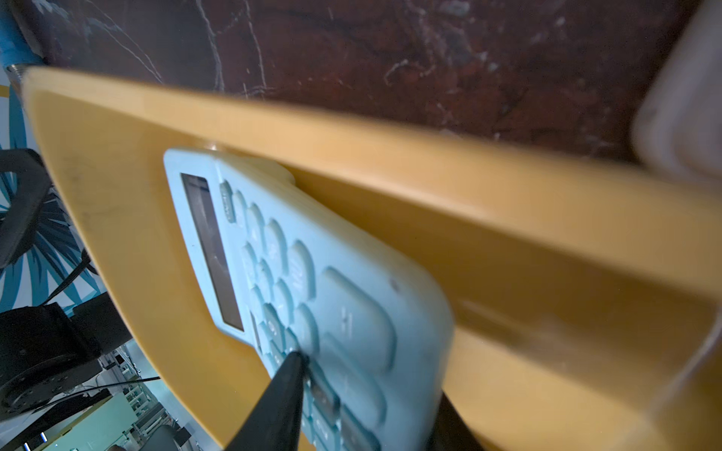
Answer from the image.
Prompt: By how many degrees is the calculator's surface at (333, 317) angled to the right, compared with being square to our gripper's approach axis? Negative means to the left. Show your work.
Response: Normal (right, down, forward): (-0.67, 0.17, -0.72)
Fingers: (-0.01, -0.46, 0.89)
Result: -44

